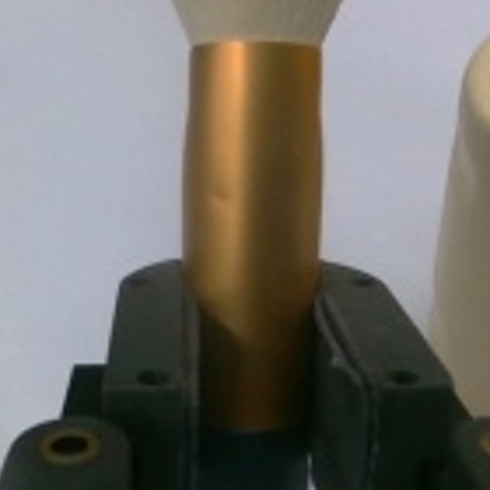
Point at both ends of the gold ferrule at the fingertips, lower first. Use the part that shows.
(252,427) and (265,43)
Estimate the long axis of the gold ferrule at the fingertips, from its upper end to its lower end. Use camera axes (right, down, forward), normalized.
x=-0.03, y=0.97, z=0.25
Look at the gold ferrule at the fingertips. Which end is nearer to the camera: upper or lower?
The upper end
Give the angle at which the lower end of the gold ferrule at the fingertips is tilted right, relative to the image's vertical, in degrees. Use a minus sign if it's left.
-2
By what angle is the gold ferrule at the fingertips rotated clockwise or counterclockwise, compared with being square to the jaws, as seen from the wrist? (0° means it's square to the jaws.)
0°
